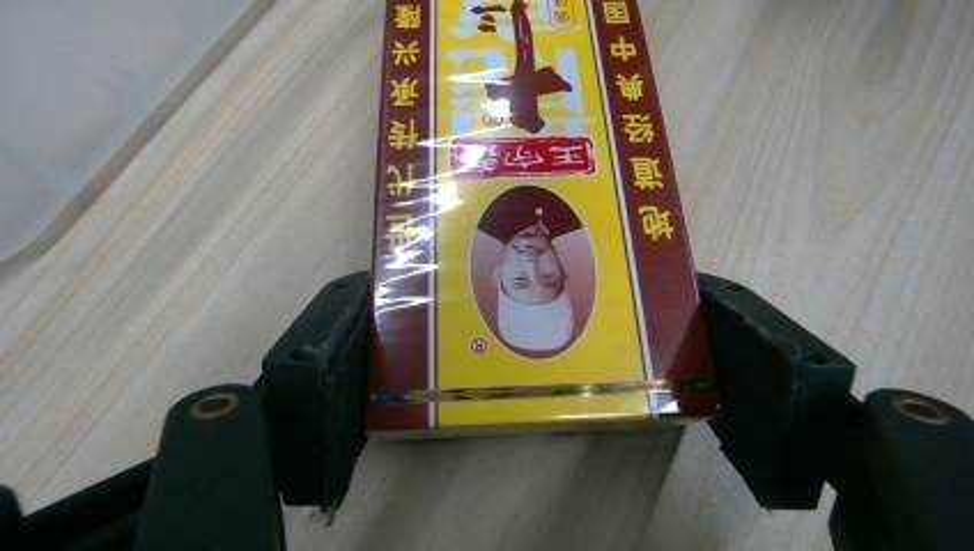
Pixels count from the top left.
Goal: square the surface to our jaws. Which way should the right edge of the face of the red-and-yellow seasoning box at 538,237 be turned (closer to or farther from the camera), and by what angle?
0°
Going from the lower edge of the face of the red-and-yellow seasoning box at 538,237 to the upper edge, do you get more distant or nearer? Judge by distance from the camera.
more distant
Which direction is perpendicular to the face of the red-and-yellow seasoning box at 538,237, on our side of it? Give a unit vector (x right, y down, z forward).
x=0.00, y=-0.34, z=-0.94
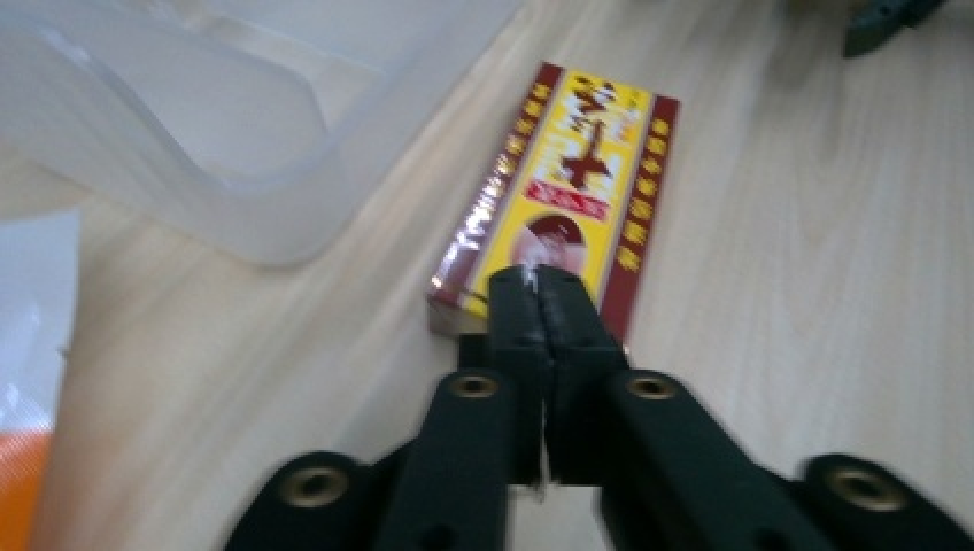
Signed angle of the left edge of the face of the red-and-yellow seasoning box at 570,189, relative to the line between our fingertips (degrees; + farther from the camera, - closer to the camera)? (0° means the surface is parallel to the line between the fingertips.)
-4
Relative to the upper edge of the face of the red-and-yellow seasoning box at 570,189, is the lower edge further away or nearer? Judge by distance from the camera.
nearer
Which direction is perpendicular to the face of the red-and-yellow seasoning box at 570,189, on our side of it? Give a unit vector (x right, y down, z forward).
x=0.07, y=-0.52, z=-0.85
